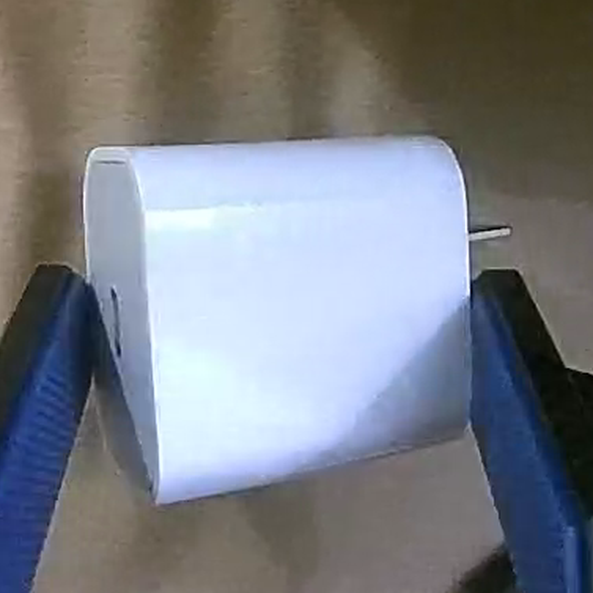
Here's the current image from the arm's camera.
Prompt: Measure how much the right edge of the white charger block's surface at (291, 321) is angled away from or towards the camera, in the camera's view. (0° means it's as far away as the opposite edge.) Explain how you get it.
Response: Normal (right, down, forward): [0.31, 0.04, -0.95]
Result: Away by 18°

